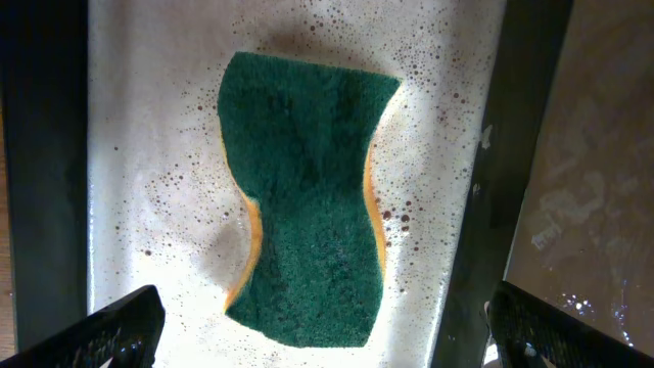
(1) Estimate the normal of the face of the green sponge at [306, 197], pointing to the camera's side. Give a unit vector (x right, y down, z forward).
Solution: [0.06, 0.20, -0.98]
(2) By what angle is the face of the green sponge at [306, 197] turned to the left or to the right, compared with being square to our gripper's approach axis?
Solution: 4° to the right
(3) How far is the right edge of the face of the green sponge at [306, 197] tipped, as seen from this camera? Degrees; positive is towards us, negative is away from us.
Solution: 0
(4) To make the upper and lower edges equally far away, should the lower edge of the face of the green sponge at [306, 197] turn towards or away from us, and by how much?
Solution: turn it 14° towards us
